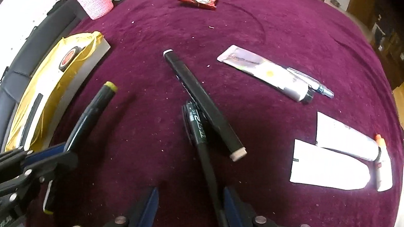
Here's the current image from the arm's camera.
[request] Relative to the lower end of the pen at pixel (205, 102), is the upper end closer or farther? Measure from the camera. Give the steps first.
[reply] Ends: upper (164, 51); lower (241, 157)
Axis, lower to upper (right, down, forward): (-0.50, -0.74, 0.45)
Result: farther
